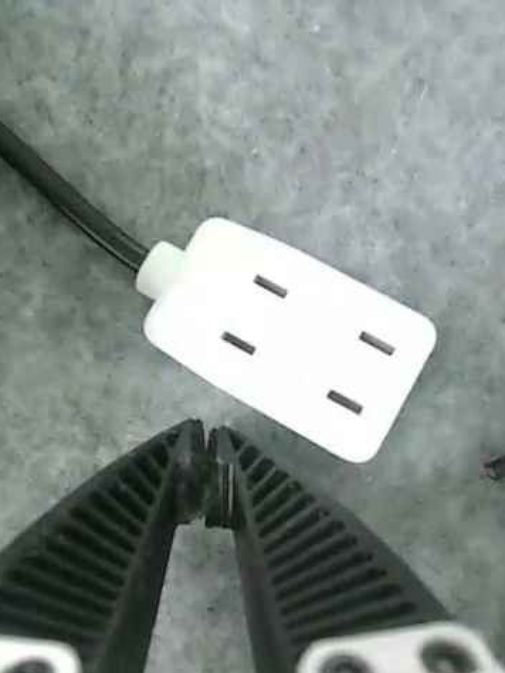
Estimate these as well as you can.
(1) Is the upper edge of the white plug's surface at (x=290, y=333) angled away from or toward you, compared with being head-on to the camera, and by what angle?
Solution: 2 degrees away from me
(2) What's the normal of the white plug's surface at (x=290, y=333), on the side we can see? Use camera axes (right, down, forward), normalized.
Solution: x=-0.03, y=-0.02, z=-1.00
